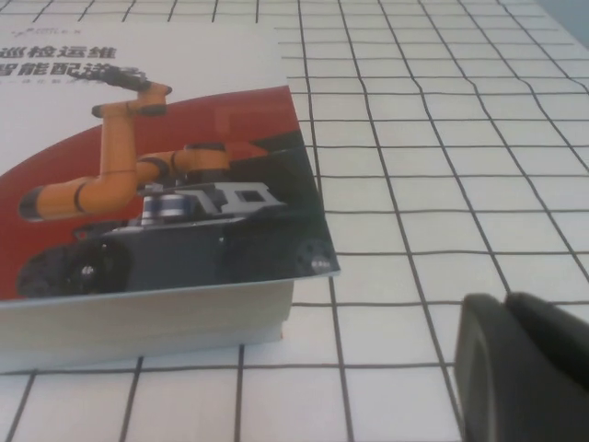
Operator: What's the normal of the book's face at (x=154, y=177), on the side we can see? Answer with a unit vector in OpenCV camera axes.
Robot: (0.04, -0.77, -0.63)
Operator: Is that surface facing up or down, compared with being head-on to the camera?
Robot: up
